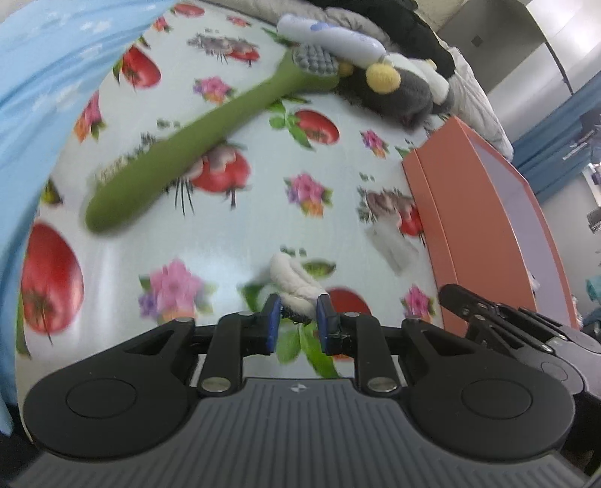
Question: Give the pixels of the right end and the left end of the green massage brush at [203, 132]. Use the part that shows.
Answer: [332, 54] and [91, 231]

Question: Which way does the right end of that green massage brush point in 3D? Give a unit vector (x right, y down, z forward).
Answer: [0.40, -0.70, 0.59]

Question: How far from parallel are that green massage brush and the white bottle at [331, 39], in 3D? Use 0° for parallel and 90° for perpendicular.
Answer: 75°

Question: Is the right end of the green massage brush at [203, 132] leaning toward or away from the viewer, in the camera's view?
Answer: Away from the viewer

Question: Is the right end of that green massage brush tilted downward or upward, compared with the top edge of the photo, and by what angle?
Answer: 36° upward

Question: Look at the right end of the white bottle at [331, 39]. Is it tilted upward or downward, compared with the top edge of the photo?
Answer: Downward

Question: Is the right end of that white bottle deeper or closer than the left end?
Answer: Closer

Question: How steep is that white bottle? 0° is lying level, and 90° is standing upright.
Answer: 17°

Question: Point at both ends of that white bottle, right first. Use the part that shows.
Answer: [383, 60] and [277, 22]

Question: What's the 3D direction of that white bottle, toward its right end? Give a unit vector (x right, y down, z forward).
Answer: [0.77, 0.60, -0.24]

